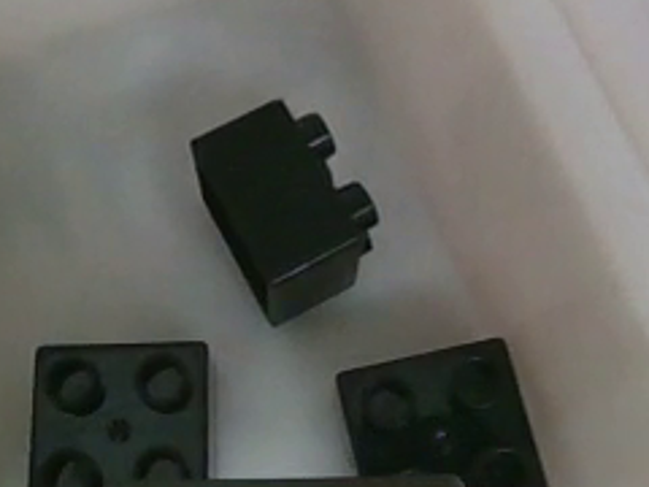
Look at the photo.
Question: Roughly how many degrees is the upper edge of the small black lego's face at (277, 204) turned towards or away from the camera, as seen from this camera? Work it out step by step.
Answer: Normal (right, down, forward): x=0.03, y=-0.29, z=-0.96
Result: Away from the camera by 19 degrees.

